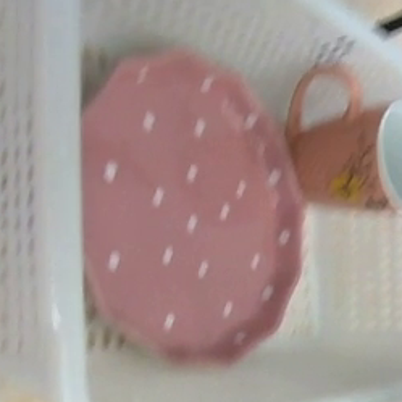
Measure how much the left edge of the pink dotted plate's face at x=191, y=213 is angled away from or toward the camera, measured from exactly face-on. 46 degrees toward
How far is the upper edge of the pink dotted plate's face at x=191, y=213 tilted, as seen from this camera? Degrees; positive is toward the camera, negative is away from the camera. -8
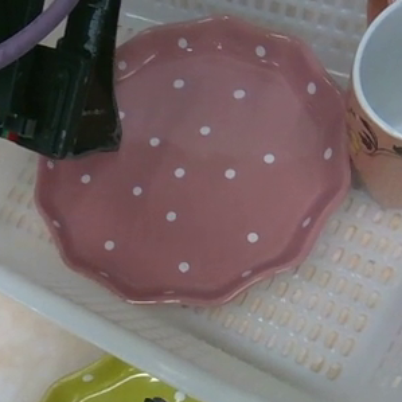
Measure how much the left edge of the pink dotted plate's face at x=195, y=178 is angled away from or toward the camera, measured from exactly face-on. 5 degrees away
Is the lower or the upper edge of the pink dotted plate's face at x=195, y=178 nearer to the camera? Lower
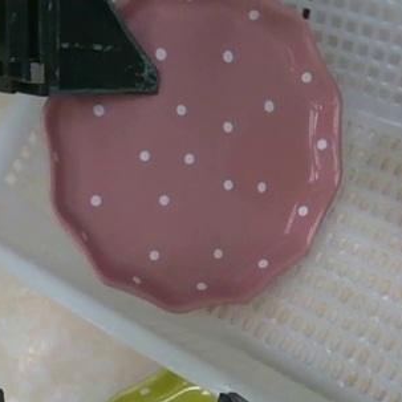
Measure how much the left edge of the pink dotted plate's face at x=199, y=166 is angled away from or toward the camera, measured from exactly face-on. 23 degrees toward
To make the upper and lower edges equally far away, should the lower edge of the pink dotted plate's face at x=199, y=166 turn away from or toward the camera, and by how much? Turn it 3 degrees away from the camera
